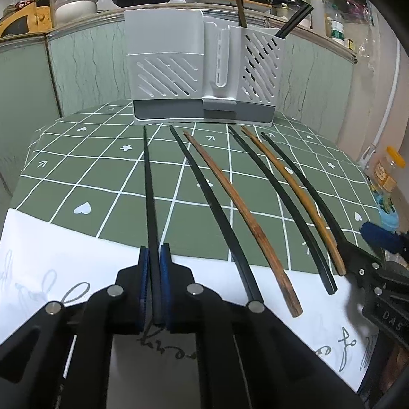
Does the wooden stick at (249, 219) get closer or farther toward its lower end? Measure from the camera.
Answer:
Closer.
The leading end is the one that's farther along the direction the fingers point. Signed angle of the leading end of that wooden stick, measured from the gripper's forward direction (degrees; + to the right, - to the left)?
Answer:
-13
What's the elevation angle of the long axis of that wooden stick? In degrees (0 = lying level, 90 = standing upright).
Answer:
1 degree.
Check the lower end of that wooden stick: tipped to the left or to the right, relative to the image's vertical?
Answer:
To the right.
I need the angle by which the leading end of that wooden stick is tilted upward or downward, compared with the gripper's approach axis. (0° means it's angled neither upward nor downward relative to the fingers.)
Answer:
30 degrees upward.
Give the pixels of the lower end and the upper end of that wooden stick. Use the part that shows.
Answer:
(299, 315) and (185, 131)
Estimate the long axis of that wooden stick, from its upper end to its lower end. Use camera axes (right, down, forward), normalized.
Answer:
(0.37, 0.69, -0.62)
